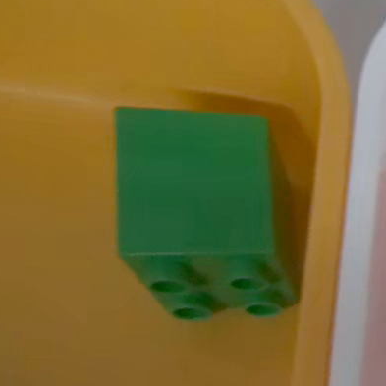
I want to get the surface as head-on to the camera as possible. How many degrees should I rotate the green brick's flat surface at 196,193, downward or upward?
turn it 30° down
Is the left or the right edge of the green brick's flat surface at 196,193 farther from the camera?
left
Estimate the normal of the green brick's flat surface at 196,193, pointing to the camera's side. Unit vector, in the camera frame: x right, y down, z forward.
[-0.27, -0.48, -0.83]
